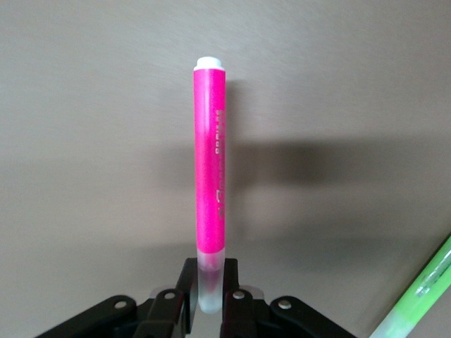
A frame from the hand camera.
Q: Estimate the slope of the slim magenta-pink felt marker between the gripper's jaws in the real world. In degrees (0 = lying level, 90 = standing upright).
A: 2 degrees
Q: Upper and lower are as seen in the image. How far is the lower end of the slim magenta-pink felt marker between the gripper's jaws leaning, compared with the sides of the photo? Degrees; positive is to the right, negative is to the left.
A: 1
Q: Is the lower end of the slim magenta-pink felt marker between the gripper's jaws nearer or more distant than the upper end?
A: more distant
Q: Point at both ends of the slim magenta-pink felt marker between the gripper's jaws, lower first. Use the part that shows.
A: [212, 312] and [207, 56]
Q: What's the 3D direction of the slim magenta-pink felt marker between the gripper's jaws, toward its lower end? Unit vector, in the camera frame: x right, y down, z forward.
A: x=0.01, y=0.97, z=0.23
